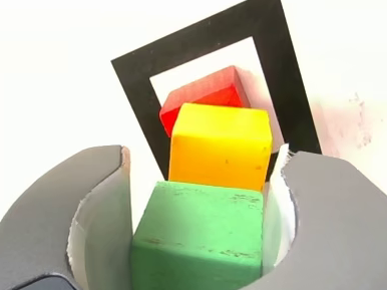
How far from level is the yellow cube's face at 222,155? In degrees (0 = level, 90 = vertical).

7 degrees.

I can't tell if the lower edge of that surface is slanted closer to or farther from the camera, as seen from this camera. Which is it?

Farther from the camera.

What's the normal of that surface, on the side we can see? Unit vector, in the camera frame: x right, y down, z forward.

x=-0.13, y=0.28, z=-0.95

